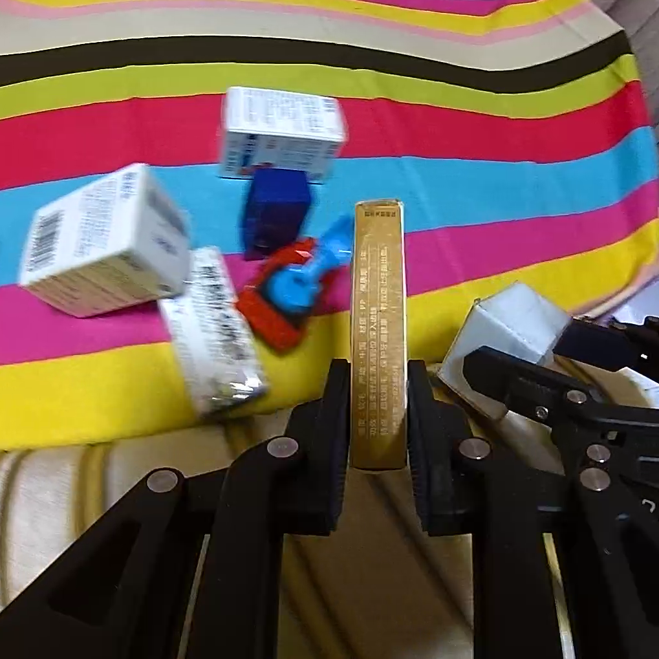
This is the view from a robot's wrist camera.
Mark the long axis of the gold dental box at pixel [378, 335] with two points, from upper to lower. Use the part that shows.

[377, 199] and [379, 471]

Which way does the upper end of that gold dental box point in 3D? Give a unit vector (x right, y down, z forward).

(0.03, -0.98, 0.19)

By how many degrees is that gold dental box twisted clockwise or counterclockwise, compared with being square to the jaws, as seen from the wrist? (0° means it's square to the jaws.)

0 degrees

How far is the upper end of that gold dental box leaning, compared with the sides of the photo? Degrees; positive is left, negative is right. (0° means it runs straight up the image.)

0

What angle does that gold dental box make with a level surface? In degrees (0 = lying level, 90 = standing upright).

9 degrees

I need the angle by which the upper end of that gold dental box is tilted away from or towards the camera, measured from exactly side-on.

Away from the camera by 11 degrees

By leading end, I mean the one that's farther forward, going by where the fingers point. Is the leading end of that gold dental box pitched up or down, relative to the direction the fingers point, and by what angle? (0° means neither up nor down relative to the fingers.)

Up by 54 degrees

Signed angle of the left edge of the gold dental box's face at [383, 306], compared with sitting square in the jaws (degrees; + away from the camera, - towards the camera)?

2

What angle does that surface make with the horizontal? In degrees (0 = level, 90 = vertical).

26 degrees

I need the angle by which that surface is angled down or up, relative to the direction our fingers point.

Up by 37 degrees

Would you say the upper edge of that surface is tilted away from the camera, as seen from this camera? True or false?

True

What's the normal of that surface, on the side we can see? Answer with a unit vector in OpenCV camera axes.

(-0.13, -0.21, -0.97)

